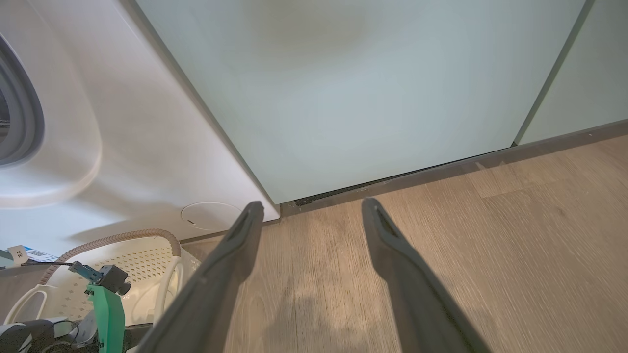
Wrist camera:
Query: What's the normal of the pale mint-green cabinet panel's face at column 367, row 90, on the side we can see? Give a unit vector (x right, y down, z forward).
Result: x=0.13, y=0.78, z=-0.61
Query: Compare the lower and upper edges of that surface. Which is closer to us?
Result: Upper
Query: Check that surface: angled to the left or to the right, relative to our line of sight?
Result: Right
